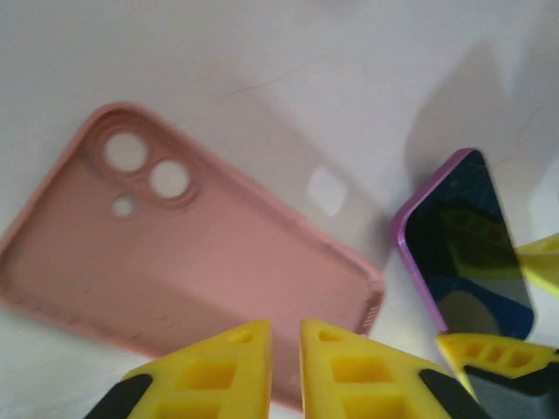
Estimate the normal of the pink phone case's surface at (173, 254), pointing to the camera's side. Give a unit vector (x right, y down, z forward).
(0.48, 0.03, -0.88)
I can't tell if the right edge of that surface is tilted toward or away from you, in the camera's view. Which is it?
Away
